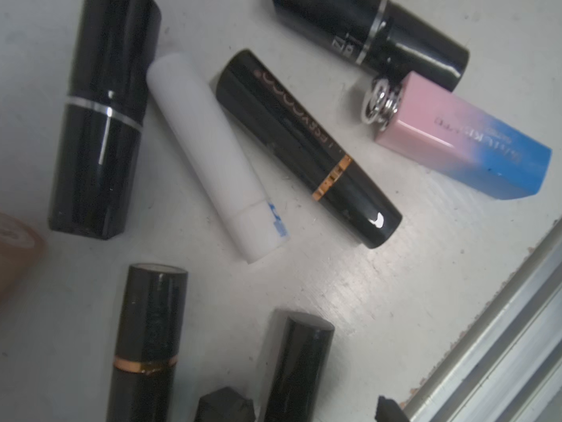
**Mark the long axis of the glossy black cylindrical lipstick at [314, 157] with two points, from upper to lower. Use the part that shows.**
[228, 63] and [389, 237]

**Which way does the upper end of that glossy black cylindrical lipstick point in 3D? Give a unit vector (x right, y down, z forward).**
x=-0.73, y=-0.69, z=0.03

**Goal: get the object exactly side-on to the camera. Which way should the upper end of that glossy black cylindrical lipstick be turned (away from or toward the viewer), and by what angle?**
Turn it 4 degrees toward the viewer

